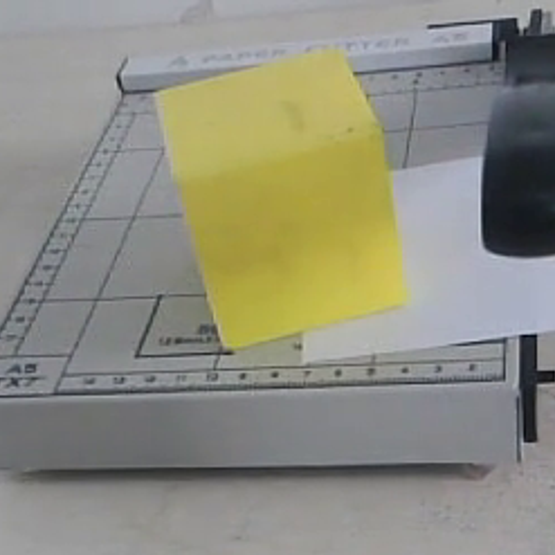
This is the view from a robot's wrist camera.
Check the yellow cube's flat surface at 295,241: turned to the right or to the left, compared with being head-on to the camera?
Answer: right
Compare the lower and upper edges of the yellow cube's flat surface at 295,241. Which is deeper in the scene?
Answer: lower
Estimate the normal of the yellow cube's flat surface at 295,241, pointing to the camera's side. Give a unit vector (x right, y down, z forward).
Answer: (0.16, 0.51, -0.84)
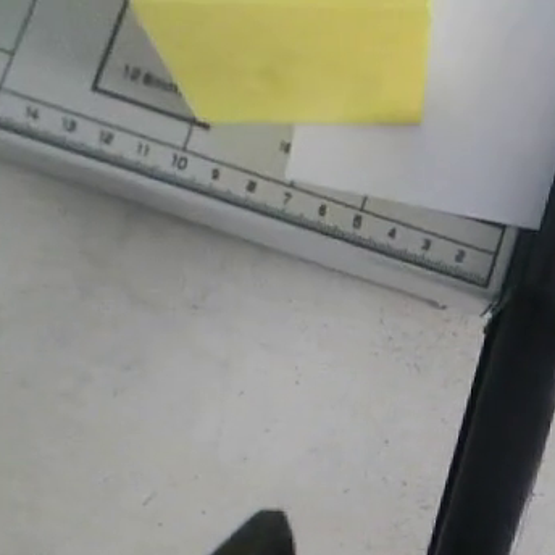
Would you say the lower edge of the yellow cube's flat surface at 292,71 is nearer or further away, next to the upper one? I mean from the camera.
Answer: further away
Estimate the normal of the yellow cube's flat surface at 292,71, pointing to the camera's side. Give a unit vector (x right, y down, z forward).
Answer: (0.01, 0.98, -0.22)
